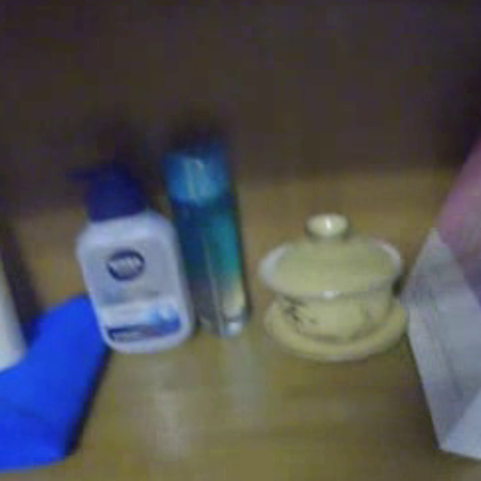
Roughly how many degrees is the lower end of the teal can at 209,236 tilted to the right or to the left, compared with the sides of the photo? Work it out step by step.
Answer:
Ends: lower 227,338; upper 191,134
Result: Right by 10 deg.
